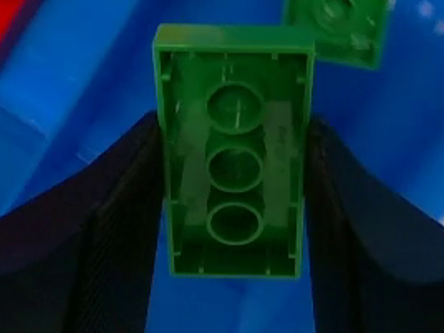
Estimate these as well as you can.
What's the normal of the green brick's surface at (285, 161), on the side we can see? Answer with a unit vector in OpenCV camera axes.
x=-0.06, y=0.54, z=-0.84
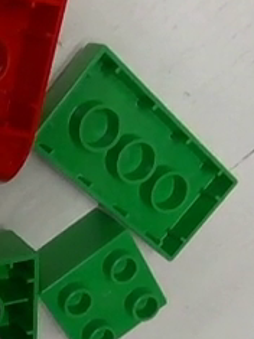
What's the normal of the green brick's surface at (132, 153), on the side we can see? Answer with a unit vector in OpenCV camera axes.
x=0.50, y=0.24, z=-0.83
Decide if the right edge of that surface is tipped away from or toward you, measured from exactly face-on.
Away
